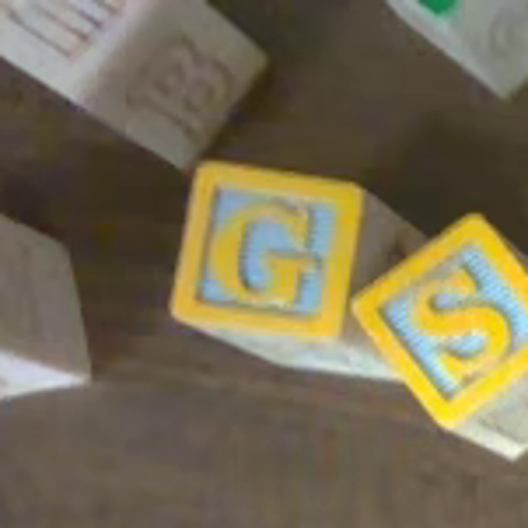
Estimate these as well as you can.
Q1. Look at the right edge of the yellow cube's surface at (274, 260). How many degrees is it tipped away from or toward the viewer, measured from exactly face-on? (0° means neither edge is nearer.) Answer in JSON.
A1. {"direction": "toward", "degrees": 32}

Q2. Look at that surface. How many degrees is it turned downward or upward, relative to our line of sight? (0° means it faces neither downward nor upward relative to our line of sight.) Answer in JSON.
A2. {"direction": "up", "degrees": 19}

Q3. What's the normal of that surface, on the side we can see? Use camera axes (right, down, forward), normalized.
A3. [-0.52, -0.27, -0.81]

